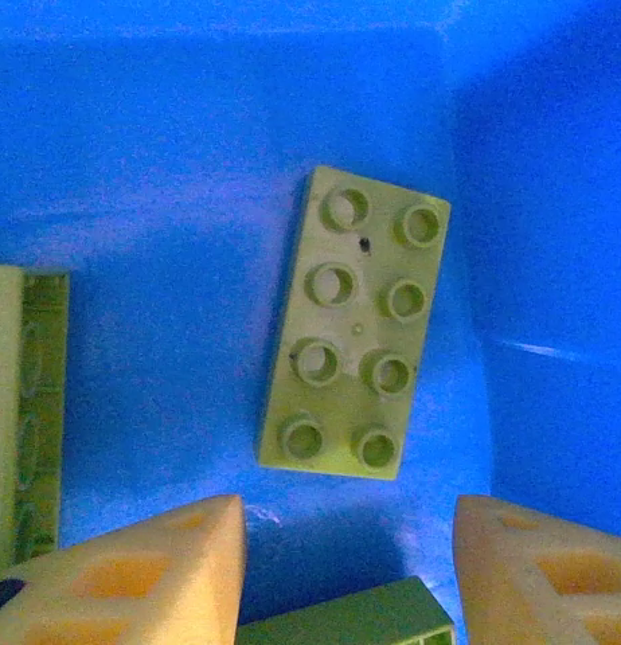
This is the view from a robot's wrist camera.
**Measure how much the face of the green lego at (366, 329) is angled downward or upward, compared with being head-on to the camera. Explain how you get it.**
Normal (right, down, forward): (0.23, 0.08, -0.97)
Result: downward by 5 degrees

